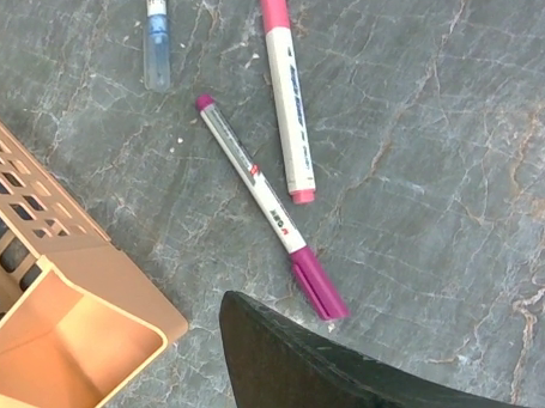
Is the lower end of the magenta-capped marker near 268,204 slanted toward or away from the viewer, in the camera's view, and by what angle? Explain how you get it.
Ends: lower 339,319; upper 201,95
Axis, upper to lower (right, down, forward): x=0.51, y=0.86, z=-0.07
Result: Toward the viewer by 4 degrees.
